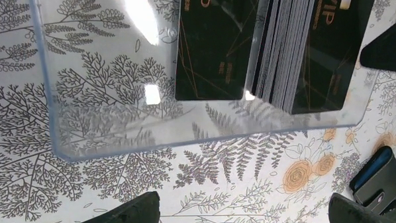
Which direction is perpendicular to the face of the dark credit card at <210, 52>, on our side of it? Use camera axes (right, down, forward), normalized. x=0.30, y=0.33, z=-0.90
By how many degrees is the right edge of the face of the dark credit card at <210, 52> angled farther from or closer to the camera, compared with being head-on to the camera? Farther by 20°.
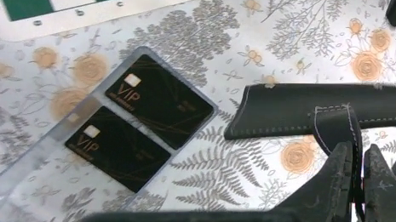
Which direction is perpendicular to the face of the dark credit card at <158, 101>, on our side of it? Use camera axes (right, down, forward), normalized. x=-0.09, y=-0.01, z=-1.00
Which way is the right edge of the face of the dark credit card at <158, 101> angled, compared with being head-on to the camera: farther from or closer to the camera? Closer.
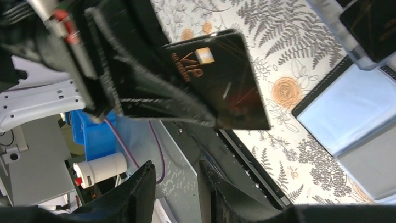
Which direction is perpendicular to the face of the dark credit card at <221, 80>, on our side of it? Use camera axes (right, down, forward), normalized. x=-0.41, y=0.69, z=-0.59
